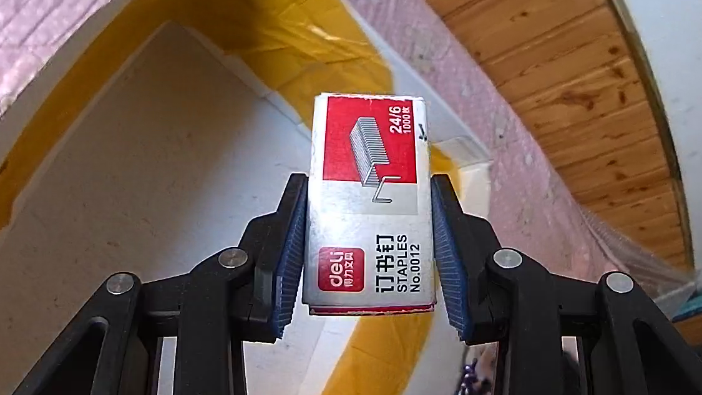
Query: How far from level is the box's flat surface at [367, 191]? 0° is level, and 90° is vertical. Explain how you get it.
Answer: Normal (right, down, forward): [0.06, -0.28, -0.96]
Up: [0.64, -0.12, -0.76]
Result: 37°.
